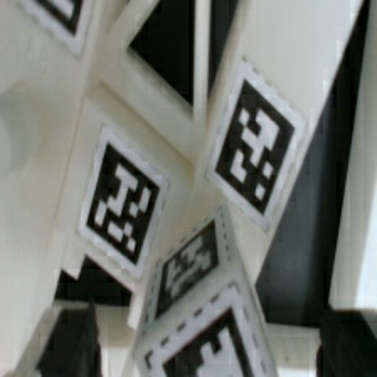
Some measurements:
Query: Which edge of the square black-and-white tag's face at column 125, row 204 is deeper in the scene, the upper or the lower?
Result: Lower
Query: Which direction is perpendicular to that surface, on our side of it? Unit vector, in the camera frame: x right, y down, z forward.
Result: [0.00, 0.32, -0.95]
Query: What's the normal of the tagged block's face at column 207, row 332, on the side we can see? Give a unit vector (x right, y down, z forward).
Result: [-0.02, 0.25, -0.97]
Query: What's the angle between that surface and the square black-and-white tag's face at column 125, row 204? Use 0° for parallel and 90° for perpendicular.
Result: 4 deg
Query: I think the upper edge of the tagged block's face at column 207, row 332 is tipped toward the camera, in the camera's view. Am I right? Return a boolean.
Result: True
